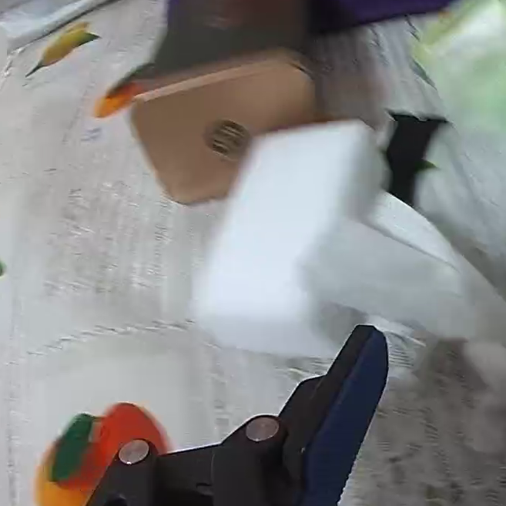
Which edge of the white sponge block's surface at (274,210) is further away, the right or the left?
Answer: left
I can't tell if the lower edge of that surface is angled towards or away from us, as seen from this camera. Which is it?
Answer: towards
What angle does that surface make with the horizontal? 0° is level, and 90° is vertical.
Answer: 13°
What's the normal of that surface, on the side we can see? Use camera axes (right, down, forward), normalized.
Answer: (-0.52, -0.53, -0.67)
